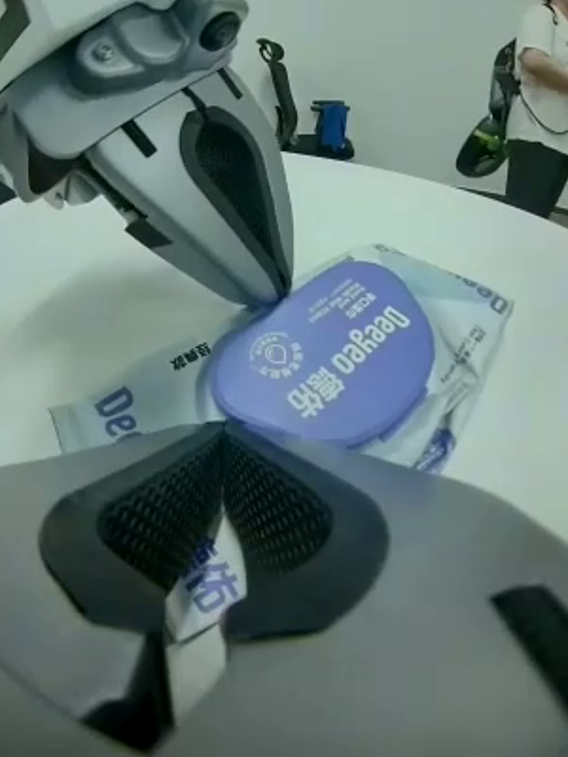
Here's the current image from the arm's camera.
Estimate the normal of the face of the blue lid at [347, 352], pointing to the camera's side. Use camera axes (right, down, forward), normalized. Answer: (0.04, -0.34, -0.94)
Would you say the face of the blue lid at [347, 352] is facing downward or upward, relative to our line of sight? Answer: Upward.
